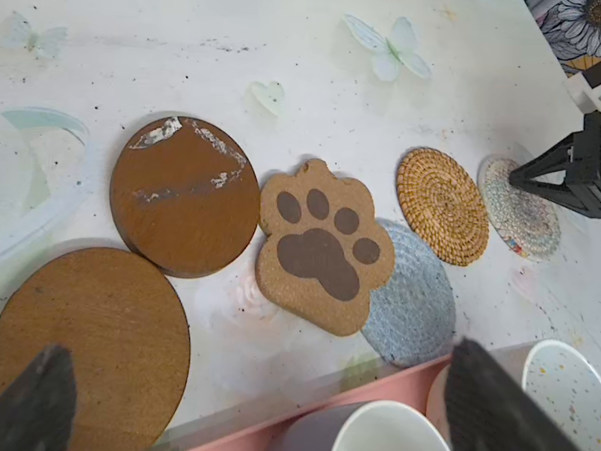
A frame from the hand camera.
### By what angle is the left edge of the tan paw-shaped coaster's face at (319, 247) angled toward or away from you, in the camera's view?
28 deg toward

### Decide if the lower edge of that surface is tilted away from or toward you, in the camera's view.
toward

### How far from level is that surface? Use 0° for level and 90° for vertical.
5 deg

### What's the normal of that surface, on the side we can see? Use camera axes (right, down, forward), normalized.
[0.42, -0.36, -0.83]

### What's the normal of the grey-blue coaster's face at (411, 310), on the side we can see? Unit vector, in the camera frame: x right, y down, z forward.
[0.50, -0.30, -0.81]

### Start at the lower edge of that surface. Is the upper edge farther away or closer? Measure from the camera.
farther away

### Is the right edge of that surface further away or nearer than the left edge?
further away

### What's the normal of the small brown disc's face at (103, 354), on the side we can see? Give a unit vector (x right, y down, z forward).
[0.51, -0.33, -0.79]

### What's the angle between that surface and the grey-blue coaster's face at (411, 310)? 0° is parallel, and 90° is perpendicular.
2 deg

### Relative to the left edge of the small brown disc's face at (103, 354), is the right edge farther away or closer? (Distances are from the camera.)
farther away

